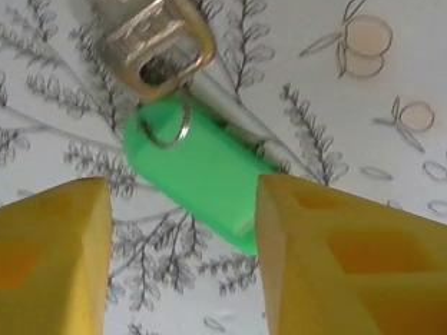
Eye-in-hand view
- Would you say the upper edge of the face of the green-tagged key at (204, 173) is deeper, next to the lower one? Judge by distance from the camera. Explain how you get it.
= Normal (right, down, forward): x=-0.07, y=0.55, z=-0.83
Result: No.
